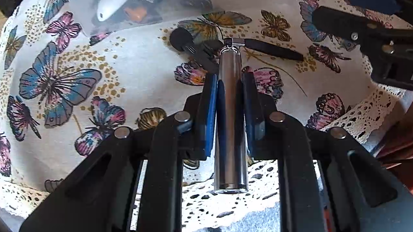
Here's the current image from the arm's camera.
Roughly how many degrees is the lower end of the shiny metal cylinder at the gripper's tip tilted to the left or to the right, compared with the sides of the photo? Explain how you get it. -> Ends: lower 230,193; upper 229,46
Result: 0°
